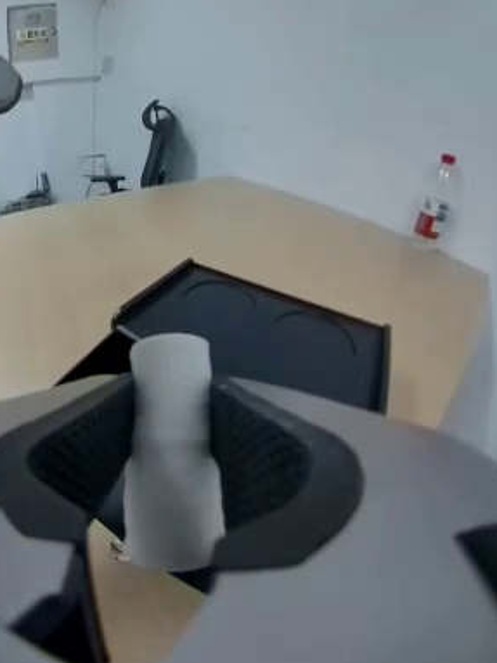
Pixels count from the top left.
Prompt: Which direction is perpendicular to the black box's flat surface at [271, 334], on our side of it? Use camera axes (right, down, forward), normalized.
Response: (0.14, -0.67, -0.73)

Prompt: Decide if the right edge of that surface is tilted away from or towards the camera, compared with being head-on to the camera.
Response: Away.

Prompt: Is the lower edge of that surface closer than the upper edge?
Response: Yes.

